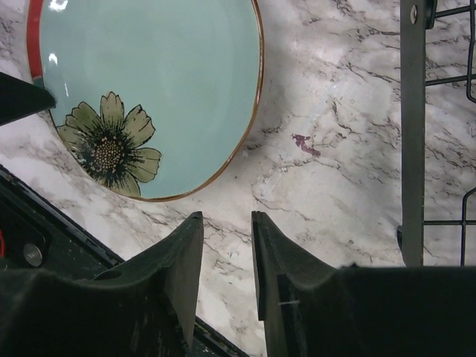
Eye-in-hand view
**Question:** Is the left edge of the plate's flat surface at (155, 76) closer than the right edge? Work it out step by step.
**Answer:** Normal (right, down, forward): [-0.37, 0.10, -0.92]
Result: No.

